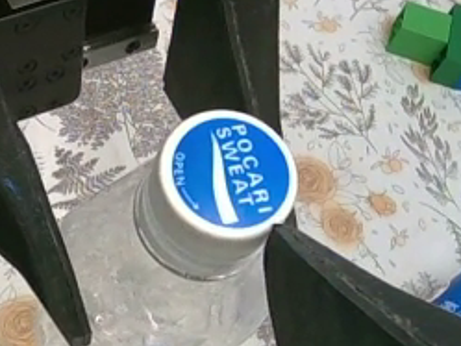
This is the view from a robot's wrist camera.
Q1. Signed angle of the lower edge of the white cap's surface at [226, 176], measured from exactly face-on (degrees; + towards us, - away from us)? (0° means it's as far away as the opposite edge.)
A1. 23

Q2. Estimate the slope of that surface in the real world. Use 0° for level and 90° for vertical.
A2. 6 degrees

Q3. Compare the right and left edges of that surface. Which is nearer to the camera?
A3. Left

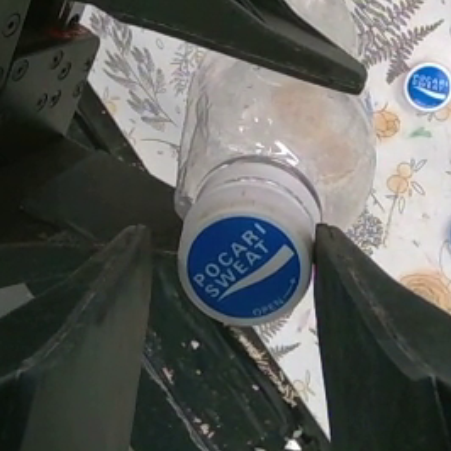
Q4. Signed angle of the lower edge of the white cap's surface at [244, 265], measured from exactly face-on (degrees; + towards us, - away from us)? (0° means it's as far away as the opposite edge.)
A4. -27

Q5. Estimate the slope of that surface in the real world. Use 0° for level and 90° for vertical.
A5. 14 degrees

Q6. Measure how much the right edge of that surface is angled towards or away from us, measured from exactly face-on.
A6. Towards by 11 degrees

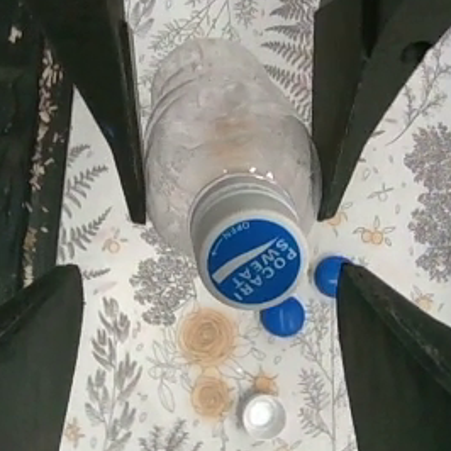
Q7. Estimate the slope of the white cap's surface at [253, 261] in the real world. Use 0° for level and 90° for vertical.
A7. 25 degrees

